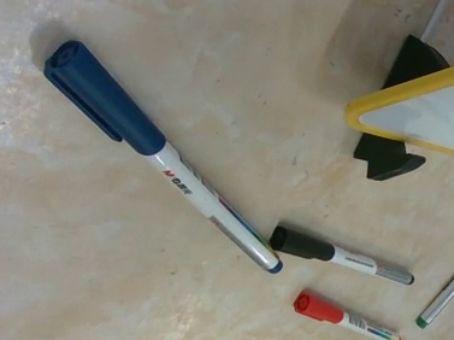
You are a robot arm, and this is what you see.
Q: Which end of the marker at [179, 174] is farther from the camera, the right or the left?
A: the right end
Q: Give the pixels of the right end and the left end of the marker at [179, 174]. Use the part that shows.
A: [279, 270] and [50, 50]
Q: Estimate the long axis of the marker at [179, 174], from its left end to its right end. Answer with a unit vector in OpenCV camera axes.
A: [0.46, 0.58, 0.67]
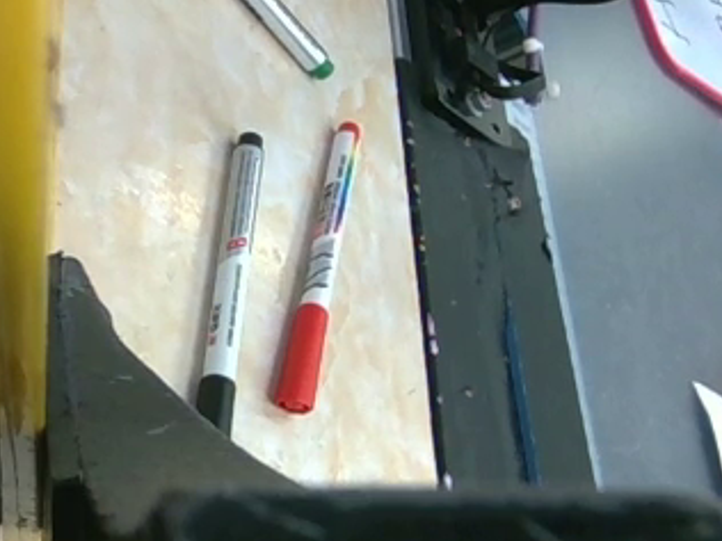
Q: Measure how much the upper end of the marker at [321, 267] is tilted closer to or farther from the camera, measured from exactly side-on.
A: farther from the camera by 42°
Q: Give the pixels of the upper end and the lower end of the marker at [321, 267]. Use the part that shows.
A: [349, 123] and [292, 412]
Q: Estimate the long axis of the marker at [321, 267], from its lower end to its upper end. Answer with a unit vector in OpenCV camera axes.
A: [0.13, -0.74, 0.66]
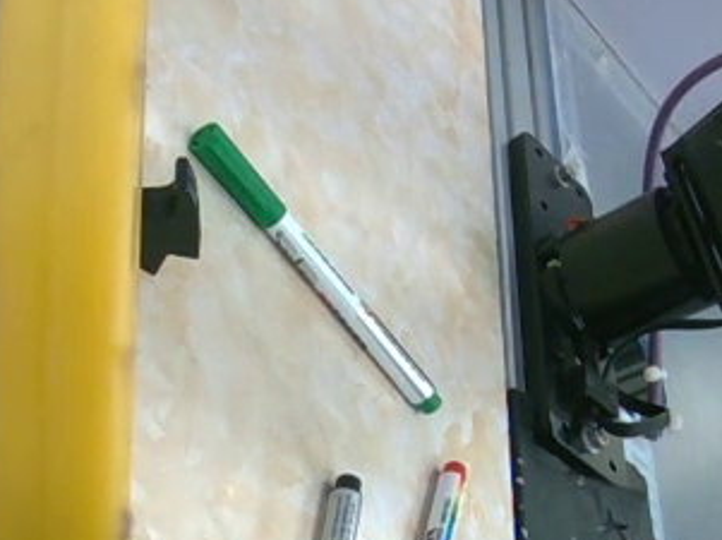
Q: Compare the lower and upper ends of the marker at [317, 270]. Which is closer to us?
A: the upper end
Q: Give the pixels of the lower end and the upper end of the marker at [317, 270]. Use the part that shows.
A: [436, 410] and [198, 130]
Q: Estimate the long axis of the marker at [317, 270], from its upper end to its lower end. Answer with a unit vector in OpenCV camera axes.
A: [0.59, 0.71, 0.38]
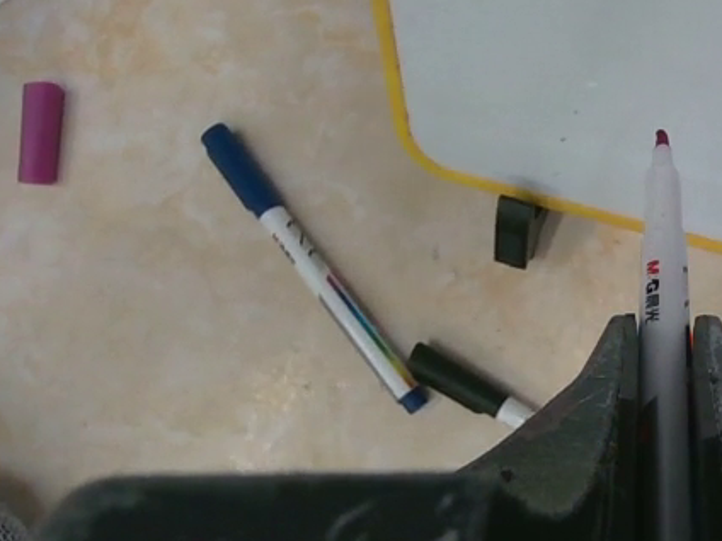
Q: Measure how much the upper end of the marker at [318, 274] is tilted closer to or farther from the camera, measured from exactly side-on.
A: farther from the camera by 17°
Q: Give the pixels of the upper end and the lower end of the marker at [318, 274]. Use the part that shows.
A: [208, 128] and [419, 408]
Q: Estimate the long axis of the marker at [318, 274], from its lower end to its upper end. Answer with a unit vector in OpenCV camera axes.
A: [-0.56, -0.79, 0.26]
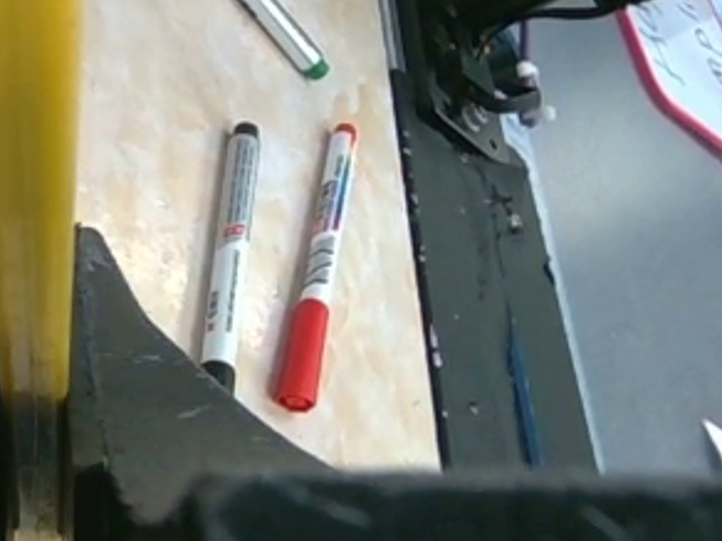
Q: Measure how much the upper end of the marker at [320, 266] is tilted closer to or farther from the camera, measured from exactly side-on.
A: farther from the camera by 46°
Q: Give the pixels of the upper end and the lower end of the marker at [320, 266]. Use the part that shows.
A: [346, 124] and [293, 411]
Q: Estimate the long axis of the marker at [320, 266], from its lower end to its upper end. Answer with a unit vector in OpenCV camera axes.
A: [0.11, -0.69, 0.71]
